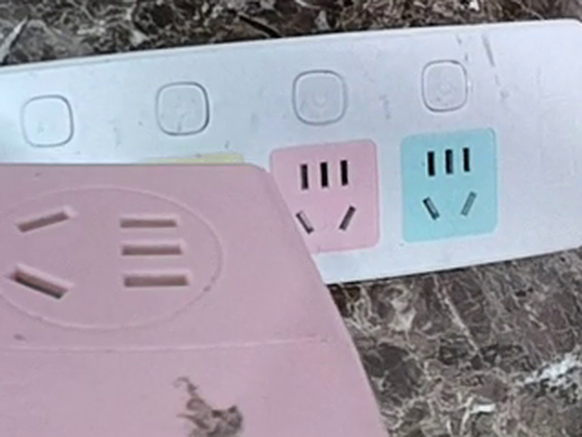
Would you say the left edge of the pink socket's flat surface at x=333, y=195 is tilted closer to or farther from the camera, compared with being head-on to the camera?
closer to the camera
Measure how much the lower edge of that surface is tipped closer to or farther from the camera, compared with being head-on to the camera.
farther from the camera by 11°
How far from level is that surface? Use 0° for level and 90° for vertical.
1°
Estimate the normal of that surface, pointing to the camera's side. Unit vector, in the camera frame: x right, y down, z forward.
(0.13, 0.23, -0.96)
